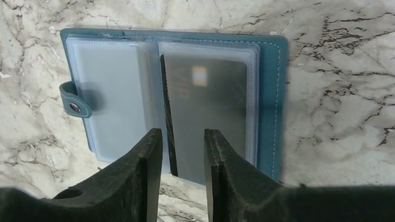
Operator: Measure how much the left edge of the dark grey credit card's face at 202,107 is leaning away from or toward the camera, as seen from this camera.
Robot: Away by 27°.
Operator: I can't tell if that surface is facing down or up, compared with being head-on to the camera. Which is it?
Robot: Down.
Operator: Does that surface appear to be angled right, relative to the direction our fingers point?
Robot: No.
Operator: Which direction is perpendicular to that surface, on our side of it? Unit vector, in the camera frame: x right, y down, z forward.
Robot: (-0.44, 0.39, -0.81)
